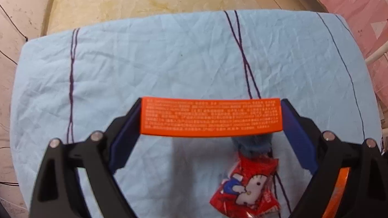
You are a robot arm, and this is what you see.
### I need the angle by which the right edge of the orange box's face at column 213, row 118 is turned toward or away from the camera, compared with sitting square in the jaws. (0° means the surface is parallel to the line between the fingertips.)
away by 6 degrees

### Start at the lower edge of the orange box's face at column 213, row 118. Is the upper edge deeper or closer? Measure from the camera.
deeper

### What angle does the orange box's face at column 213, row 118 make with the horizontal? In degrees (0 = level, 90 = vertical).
3 degrees

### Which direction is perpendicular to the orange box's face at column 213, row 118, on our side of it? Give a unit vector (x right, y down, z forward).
x=0.03, y=-0.20, z=-0.98

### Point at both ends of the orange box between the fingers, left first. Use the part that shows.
column 140, row 115 and column 282, row 115

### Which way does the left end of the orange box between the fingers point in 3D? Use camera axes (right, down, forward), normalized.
x=-1.00, y=-0.03, z=-0.02

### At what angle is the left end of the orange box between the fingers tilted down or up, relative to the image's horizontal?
0 degrees

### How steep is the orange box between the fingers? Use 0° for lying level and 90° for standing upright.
1 degree

